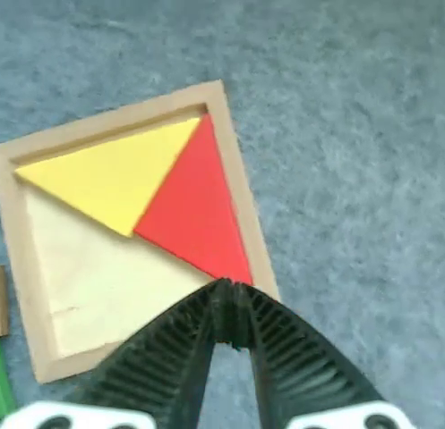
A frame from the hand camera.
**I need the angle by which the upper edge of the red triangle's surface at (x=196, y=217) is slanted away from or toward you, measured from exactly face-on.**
away from me by 6°

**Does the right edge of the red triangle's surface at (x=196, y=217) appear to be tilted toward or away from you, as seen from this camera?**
toward me

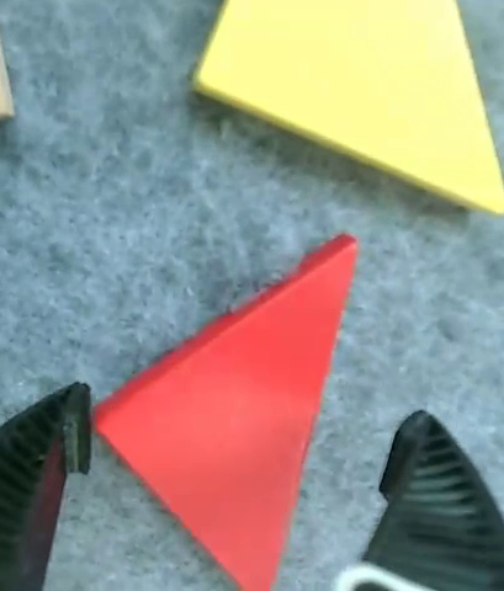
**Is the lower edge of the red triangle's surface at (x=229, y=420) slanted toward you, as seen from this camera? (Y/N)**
N

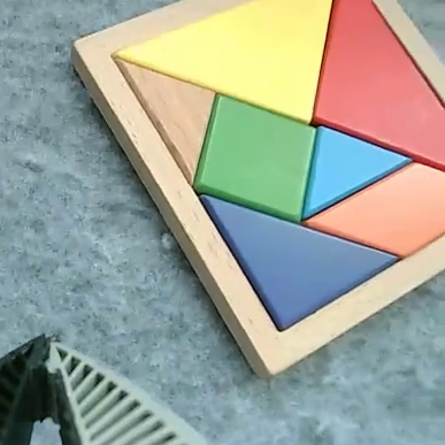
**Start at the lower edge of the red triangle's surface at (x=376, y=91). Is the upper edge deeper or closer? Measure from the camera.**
deeper

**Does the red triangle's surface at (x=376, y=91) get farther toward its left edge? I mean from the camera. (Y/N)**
N

